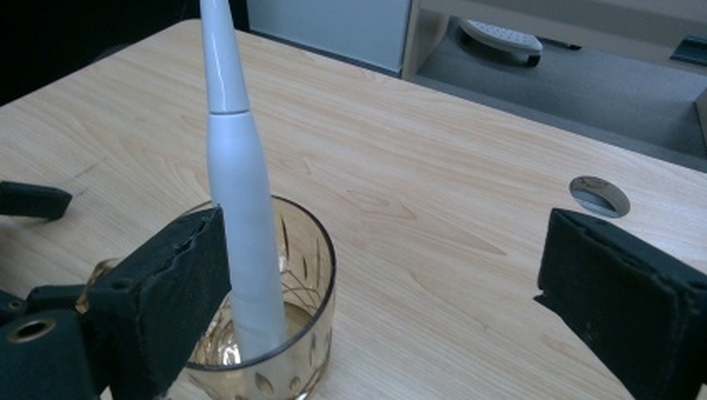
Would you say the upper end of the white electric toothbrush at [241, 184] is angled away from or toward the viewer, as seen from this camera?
Toward.
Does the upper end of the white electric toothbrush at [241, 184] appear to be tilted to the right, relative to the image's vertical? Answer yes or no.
No.
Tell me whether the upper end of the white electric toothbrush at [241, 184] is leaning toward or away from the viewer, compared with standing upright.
Away.
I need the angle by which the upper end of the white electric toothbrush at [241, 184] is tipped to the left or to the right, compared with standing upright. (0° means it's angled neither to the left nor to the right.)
Right by 8°.
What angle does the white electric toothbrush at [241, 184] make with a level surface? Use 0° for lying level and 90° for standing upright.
58°.
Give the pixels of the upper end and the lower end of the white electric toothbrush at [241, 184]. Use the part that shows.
[213, 0] and [268, 354]
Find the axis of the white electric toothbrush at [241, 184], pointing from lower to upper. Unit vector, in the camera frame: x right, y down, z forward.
(-0.06, -0.95, -0.31)
